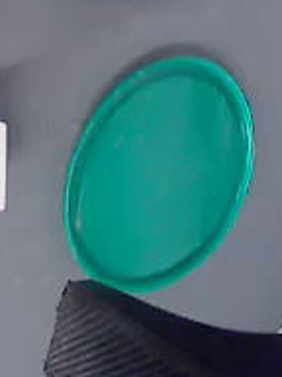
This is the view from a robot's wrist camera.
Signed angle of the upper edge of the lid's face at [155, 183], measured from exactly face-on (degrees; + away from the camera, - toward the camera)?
-14

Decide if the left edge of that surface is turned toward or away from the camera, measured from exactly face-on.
Toward.

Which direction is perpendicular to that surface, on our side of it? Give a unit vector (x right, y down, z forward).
x=0.48, y=0.22, z=-0.85

